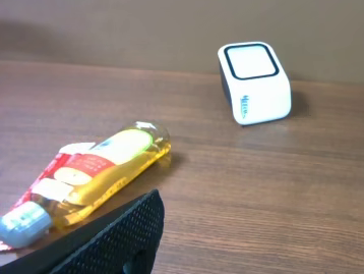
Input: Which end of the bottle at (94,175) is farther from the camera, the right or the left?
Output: The right end.
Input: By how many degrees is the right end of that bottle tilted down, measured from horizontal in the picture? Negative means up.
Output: -35
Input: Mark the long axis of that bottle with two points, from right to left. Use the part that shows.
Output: (162,126) and (2,240)
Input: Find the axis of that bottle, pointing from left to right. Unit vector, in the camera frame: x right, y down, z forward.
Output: [0.64, -0.54, 0.55]
